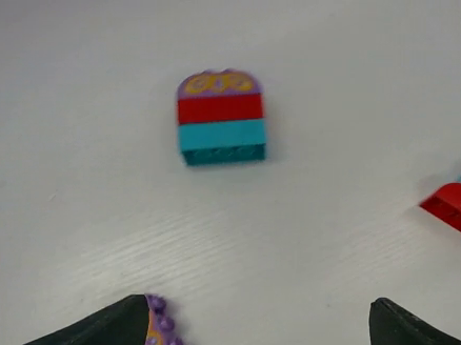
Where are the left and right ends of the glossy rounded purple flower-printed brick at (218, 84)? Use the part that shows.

(175, 88) and (260, 80)

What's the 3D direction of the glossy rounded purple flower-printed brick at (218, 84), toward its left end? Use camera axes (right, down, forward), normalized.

(-0.99, 0.11, 0.01)

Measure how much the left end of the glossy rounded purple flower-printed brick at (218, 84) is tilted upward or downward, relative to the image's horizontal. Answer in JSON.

{"direction": "down", "degrees": 5}

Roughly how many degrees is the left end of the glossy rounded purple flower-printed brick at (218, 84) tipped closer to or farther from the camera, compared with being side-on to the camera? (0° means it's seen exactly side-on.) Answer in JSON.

{"direction": "farther", "degrees": 1}

